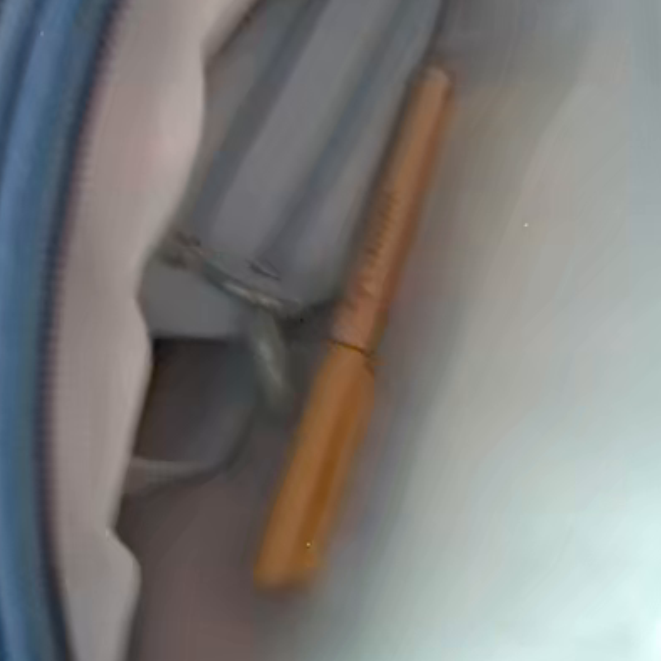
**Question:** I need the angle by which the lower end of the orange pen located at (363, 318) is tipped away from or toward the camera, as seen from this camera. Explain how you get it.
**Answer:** Ends: lower (280, 594); upper (437, 66)
Axis, upper to lower (right, down, forward): x=-0.29, y=0.95, z=-0.10
Result: toward by 7°

